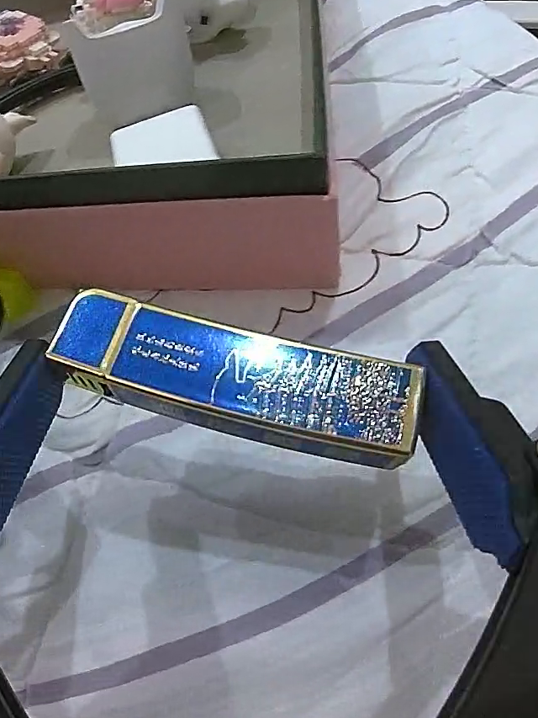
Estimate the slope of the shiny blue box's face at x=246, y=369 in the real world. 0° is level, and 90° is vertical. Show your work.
Normal (right, down, forward): (0.02, -0.34, -0.94)
Up: (-0.12, -0.40, -0.91)
Result: 9°.
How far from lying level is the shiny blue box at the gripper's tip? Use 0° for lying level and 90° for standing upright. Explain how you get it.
Ends: right x=419, y=425; left x=56, y=326
Axis, left to right (right, down, forward): (0.96, 0.25, -0.07)
Up: (-0.12, -0.40, -0.91)
Result: 9°.
